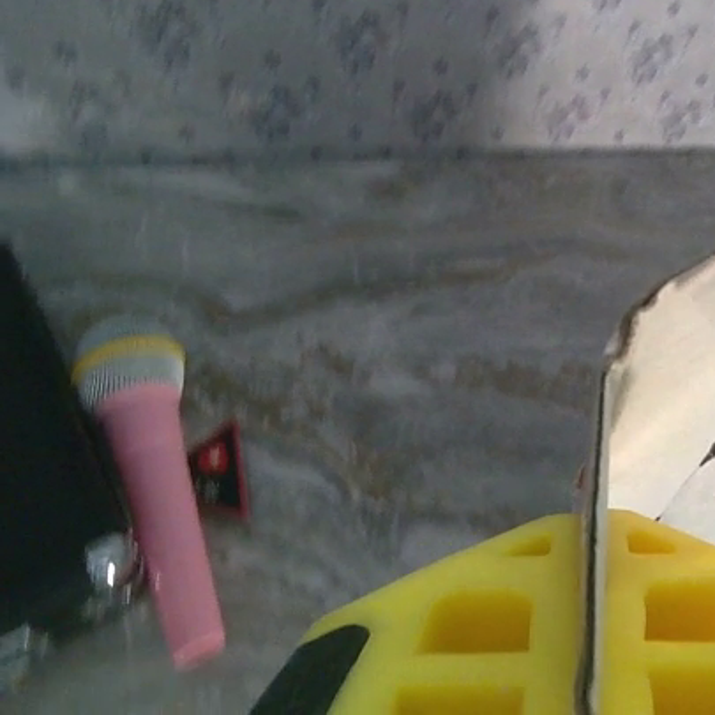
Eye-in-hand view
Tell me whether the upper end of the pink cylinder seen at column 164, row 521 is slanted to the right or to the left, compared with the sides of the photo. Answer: Left
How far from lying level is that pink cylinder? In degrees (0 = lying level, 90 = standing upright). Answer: 5°
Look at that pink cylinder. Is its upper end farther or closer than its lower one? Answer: Farther
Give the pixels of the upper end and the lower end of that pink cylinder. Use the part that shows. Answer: column 129, row 387 and column 201, row 662
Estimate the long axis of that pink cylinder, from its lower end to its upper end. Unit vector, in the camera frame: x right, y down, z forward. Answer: (-0.34, -0.85, 0.40)
